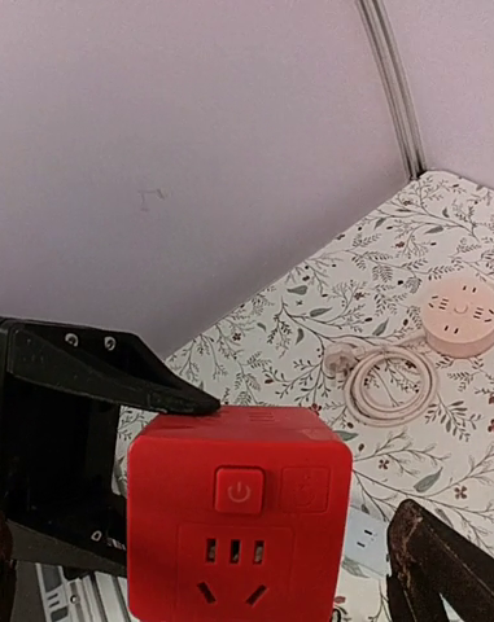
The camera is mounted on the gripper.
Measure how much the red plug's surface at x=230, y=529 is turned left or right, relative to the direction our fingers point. Left by 5°.
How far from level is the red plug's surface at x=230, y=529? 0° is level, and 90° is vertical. 48°.
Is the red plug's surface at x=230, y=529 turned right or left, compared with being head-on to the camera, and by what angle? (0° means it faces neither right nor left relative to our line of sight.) 0°.
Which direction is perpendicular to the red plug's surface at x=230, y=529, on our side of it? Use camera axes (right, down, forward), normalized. [0.04, -0.06, -1.00]
